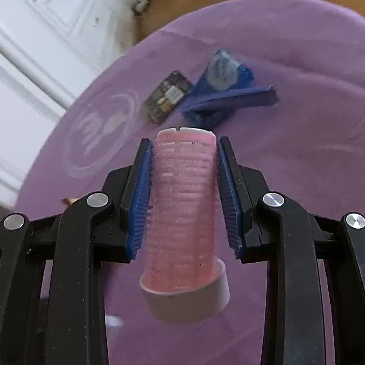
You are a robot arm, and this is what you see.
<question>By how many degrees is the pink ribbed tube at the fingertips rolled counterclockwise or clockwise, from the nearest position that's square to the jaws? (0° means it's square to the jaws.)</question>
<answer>6° clockwise.</answer>
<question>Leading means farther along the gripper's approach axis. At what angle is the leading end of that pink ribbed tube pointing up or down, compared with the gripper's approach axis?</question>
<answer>56° up.</answer>
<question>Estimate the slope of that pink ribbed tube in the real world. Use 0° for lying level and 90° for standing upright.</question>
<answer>20°.</answer>
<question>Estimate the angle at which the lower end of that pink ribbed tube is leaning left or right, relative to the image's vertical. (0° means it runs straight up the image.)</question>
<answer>5° left.</answer>
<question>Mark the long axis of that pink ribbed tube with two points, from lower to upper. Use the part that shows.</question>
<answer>174,293 and 189,128</answer>
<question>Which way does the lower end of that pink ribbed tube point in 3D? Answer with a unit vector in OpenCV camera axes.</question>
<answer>[-0.08, 1.00, 0.02]</answer>
